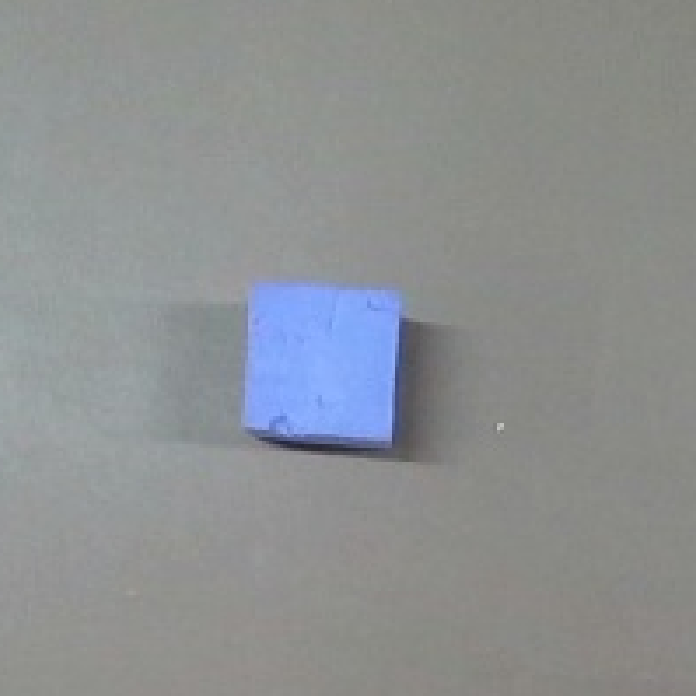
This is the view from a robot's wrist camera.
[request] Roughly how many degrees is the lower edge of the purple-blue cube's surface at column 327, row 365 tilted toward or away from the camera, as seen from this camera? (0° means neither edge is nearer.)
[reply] 5 degrees toward the camera
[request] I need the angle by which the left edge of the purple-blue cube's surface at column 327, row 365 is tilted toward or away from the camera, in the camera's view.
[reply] 1 degree toward the camera
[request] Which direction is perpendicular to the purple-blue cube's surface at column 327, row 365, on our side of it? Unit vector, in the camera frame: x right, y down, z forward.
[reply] [0.04, -0.09, -1.00]
